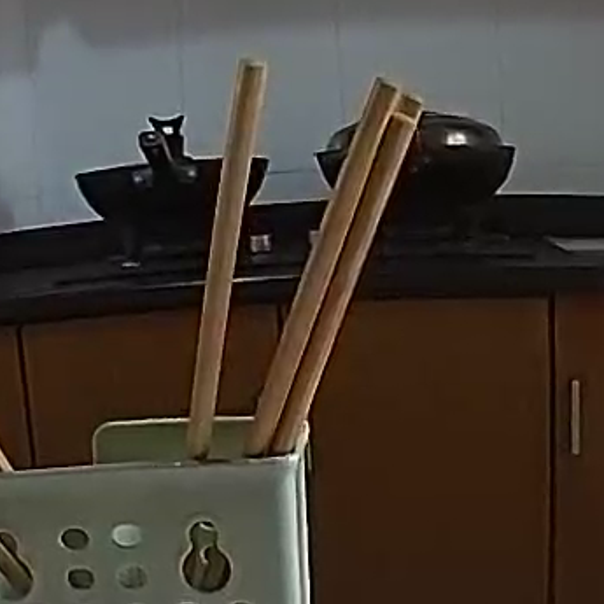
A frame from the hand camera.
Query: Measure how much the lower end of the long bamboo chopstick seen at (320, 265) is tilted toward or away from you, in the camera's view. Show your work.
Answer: Ends: lower (255, 453); upper (389, 80)
Axis, upper to lower (right, down, forward): x=-0.29, y=0.86, z=0.42
Result: 24 deg away
